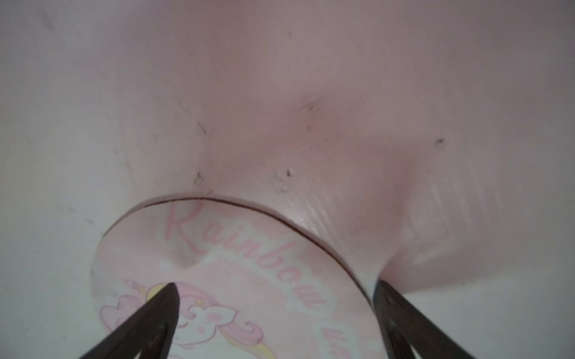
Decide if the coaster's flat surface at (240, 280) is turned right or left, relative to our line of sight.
Left

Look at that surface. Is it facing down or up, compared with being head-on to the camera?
Down

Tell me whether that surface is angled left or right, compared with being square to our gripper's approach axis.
Left

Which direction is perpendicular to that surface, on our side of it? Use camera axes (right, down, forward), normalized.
x=-0.14, y=0.33, z=-0.93

